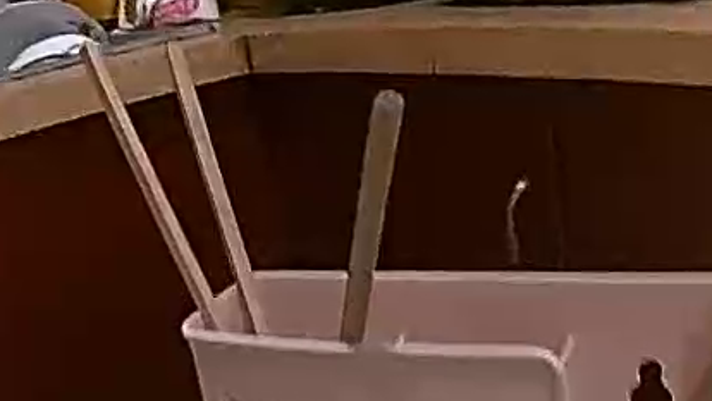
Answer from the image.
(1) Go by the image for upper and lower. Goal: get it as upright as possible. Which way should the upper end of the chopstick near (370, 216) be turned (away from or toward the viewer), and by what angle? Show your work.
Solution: Ends: upper (391, 90); lower (350, 343)
Axis, lower to upper (right, down, forward): (0.11, -0.77, -0.63)
Up: (-0.13, -0.96, -0.24)
Result: turn it away from the viewer by 26°
